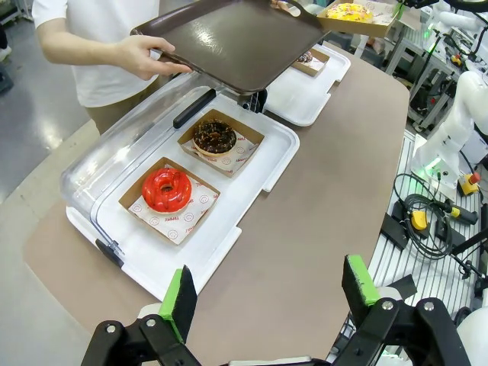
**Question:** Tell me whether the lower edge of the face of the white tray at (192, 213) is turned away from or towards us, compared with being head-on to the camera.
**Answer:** Towards

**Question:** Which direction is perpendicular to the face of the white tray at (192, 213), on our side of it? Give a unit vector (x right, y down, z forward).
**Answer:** (0.14, -0.51, -0.85)

